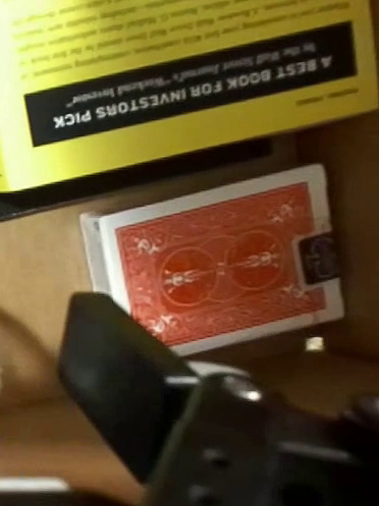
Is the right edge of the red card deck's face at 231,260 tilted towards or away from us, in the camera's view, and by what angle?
34° away from us.
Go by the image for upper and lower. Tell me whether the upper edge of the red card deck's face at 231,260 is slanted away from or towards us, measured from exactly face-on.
Towards us.
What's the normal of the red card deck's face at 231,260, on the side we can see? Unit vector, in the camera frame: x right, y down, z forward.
(0.52, 0.12, -0.85)
